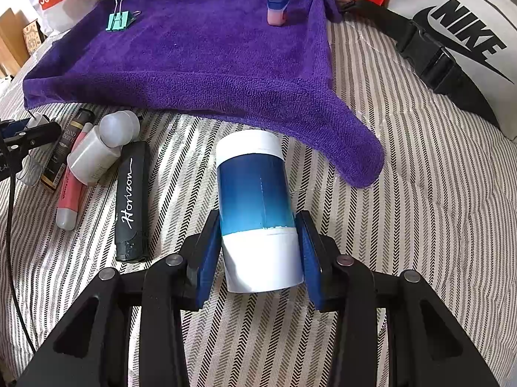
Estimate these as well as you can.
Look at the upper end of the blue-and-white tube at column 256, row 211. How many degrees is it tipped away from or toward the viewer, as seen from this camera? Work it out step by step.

Ends: upper column 245, row 130; lower column 267, row 291
Axis, lower to upper (right, down, forward): x=-0.13, y=-0.96, z=0.23
Result: 10 degrees away from the viewer

